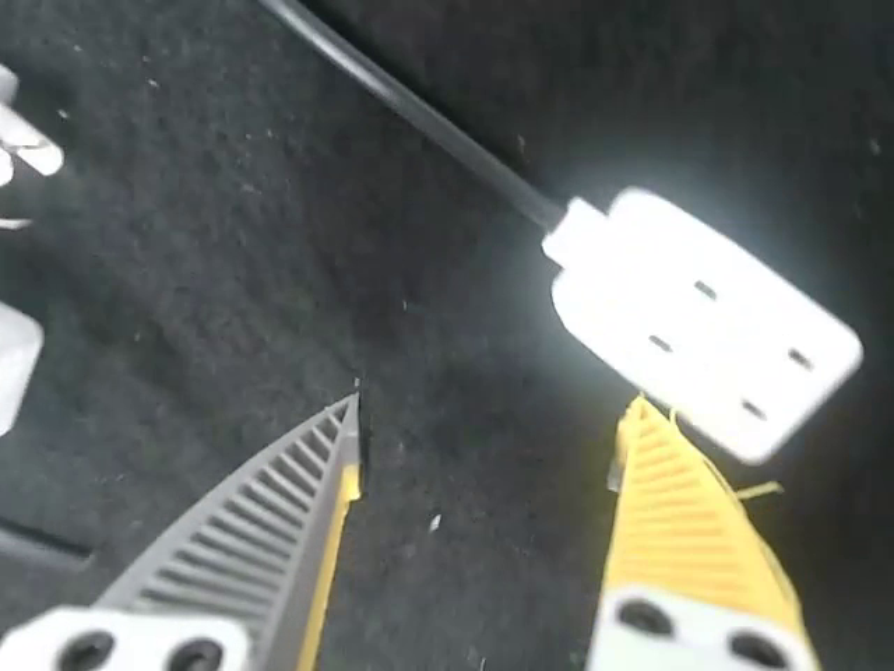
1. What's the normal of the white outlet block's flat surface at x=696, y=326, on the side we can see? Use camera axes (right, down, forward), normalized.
x=-0.03, y=0.32, z=-0.95
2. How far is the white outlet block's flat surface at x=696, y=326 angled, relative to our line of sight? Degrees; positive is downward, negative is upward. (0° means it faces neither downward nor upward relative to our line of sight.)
19
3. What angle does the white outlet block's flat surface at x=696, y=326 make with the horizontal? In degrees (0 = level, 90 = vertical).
2 degrees
